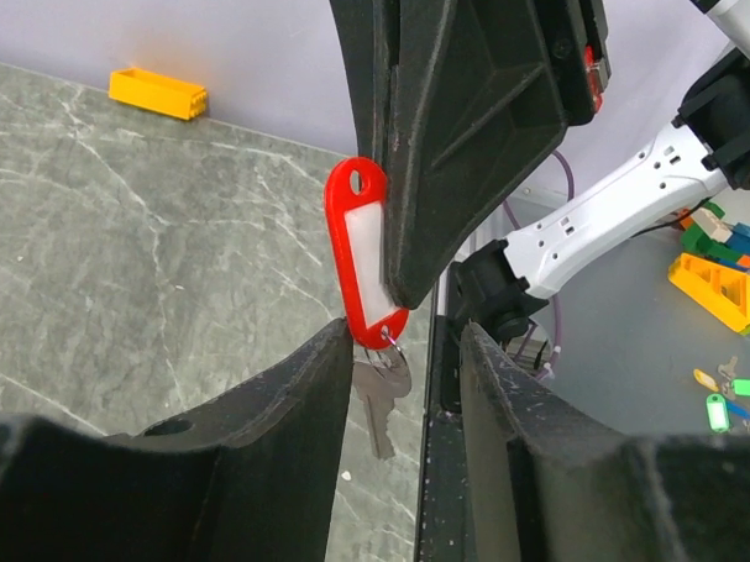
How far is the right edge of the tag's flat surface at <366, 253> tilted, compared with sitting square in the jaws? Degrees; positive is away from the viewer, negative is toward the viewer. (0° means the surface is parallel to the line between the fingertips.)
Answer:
54
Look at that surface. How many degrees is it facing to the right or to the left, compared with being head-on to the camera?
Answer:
47° to the right.
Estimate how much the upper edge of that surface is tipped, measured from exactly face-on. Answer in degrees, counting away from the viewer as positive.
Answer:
0
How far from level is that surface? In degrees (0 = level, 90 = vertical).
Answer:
46°.
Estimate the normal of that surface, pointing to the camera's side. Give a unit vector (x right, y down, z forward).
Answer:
x=0.74, y=0.03, z=-0.67
